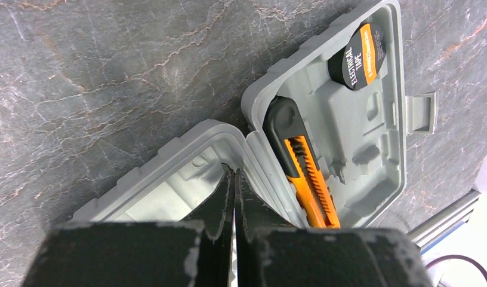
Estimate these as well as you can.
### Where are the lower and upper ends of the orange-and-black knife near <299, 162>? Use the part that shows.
<329, 230> and <270, 100>

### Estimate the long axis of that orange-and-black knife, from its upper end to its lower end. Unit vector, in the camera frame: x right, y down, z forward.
(0.42, 0.71, 0.57)

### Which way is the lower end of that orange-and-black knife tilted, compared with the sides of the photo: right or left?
right

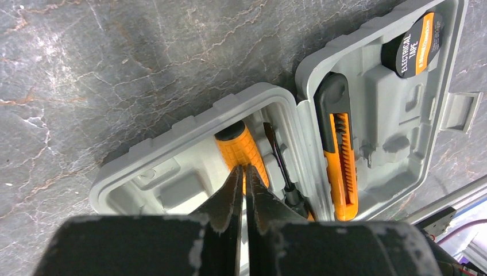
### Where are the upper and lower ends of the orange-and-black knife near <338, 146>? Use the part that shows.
<328, 74> and <348, 220>

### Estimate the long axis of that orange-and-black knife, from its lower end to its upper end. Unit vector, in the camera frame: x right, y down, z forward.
(-0.30, -0.81, -0.50)

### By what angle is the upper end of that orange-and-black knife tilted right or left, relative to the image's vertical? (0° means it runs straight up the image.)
8 degrees left

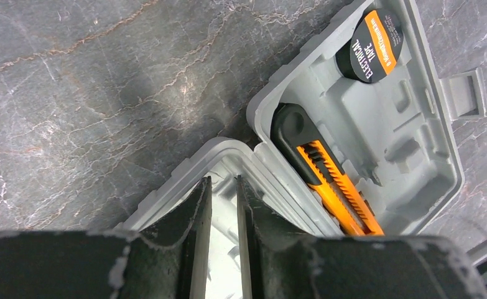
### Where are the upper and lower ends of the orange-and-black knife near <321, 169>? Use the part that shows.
<277, 107> and <372, 240>

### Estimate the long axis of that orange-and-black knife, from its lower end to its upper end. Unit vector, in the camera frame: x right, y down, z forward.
(-0.57, -0.64, -0.51)

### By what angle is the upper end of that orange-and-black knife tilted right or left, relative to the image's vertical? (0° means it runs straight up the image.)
36 degrees left

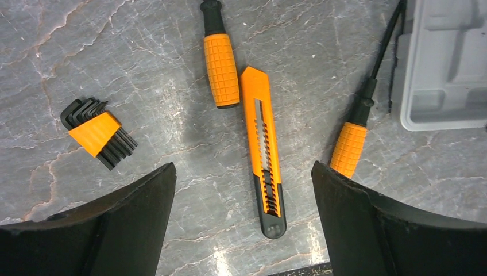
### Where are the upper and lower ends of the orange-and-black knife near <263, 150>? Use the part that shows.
<253, 66> and <274, 238>

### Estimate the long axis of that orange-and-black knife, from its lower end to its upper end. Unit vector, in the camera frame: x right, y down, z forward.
(-0.14, -0.96, -0.24)

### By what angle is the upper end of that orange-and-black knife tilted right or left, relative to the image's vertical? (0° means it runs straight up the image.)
7 degrees left

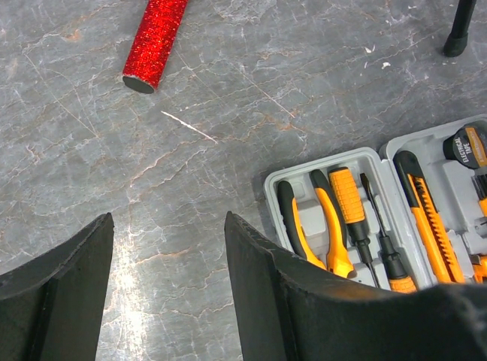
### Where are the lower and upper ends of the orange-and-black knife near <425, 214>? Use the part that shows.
<452, 283> and <402, 151>

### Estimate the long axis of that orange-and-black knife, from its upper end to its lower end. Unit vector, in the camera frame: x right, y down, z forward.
(0.29, 0.95, -0.08)

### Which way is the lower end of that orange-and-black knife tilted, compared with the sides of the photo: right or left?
right

